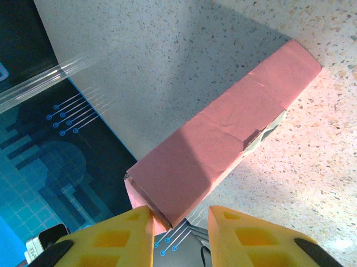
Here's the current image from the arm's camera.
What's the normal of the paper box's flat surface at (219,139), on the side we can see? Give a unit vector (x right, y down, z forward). x=0.11, y=-0.42, z=-0.90
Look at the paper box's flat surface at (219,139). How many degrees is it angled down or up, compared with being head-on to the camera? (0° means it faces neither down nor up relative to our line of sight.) 24° up
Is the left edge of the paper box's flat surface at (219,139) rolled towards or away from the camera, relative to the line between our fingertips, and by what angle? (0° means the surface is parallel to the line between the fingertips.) 7° towards the camera
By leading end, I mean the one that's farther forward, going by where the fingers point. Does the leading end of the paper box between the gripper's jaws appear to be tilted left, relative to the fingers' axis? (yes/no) no
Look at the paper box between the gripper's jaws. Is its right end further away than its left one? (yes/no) yes
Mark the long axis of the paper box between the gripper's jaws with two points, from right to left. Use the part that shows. (307,50) and (139,214)
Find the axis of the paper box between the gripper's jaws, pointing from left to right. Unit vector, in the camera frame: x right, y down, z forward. x=0.70, y=-0.61, z=0.37
